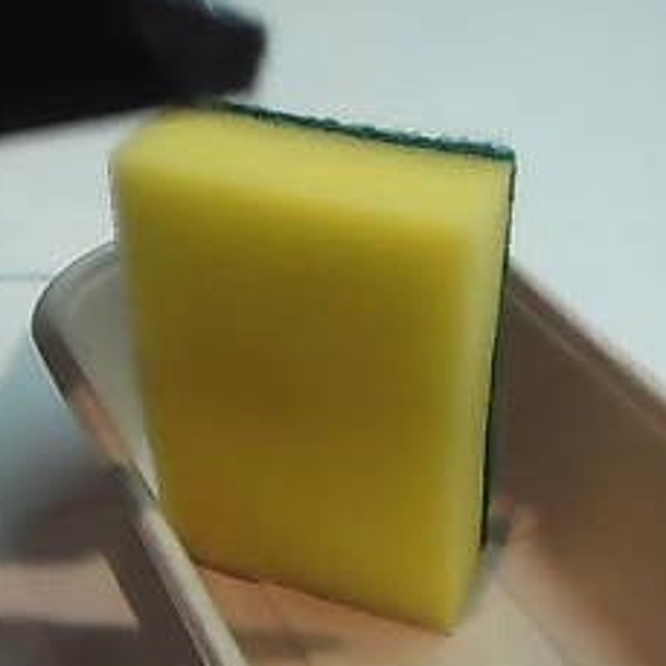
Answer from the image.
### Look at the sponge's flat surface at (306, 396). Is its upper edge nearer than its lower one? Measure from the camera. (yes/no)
yes

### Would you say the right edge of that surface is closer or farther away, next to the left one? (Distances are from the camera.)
closer

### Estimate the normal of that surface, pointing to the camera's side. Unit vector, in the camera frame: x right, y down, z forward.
[-0.35, 0.57, -0.74]

